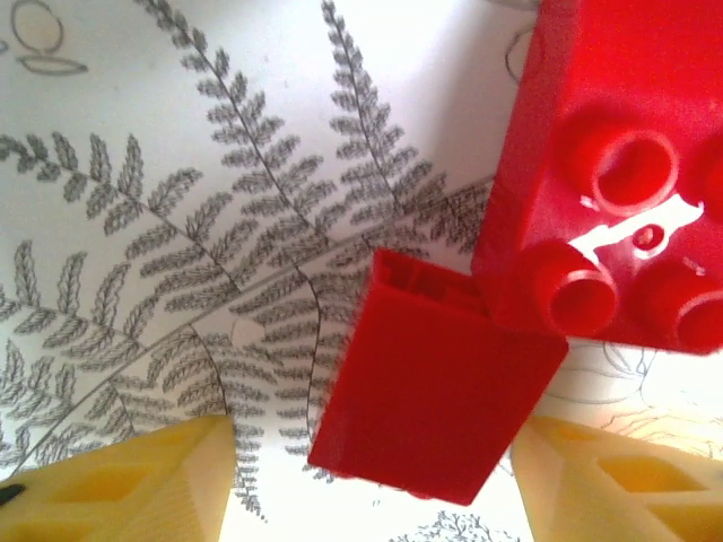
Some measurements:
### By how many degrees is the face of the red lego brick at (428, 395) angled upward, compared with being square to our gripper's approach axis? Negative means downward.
1

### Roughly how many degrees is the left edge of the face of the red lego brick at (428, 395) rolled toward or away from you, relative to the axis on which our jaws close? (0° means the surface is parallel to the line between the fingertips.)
Away by 4°.

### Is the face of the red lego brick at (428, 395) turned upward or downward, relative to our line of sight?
Down.

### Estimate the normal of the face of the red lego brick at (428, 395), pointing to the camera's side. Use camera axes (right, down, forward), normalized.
x=-0.08, y=0.41, z=-0.91

